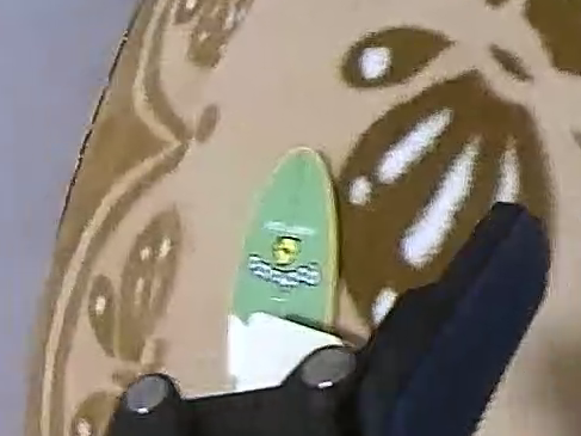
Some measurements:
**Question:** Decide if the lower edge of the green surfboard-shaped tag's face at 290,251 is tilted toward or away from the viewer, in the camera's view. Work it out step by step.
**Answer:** Normal (right, down, forward): (-0.49, -0.33, -0.81)
Result: toward the viewer

